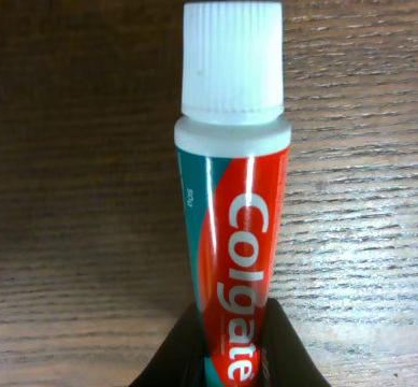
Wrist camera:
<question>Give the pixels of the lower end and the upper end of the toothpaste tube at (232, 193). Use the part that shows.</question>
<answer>(229, 385) and (235, 2)</answer>
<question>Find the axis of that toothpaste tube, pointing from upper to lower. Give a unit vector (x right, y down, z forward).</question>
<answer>(0.01, 0.95, 0.30)</answer>
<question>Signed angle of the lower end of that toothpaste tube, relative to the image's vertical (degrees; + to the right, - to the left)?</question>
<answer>-1</answer>
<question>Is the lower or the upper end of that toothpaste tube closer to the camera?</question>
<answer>Upper.</answer>
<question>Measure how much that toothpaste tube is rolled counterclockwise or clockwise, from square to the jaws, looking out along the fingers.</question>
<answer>0°.</answer>
